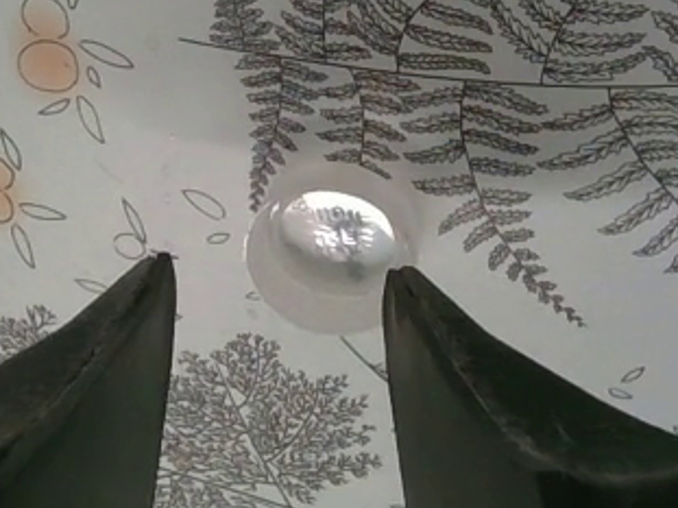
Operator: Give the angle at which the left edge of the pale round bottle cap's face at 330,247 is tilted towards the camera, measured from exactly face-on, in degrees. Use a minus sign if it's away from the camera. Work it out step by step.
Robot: Normal (right, down, forward): [-0.15, 0.51, -0.85]
Result: -10
